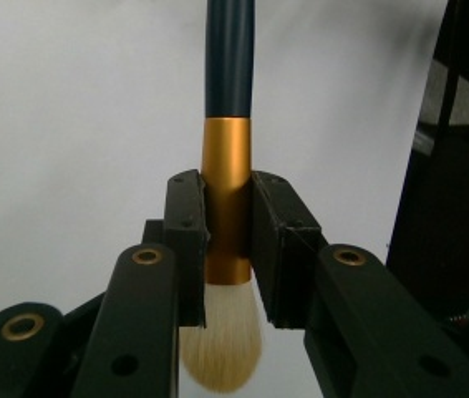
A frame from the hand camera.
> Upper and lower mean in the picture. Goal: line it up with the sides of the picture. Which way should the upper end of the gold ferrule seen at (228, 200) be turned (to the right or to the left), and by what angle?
Turn it 1° right.
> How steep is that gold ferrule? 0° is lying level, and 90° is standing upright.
31°.
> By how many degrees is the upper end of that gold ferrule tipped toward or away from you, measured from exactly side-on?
10° toward.
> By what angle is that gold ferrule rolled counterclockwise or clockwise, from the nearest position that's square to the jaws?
2° CCW.
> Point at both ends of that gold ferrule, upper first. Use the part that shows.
(226, 117) and (230, 284)
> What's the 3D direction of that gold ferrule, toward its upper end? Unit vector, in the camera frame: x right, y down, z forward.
[-0.02, -0.99, -0.16]
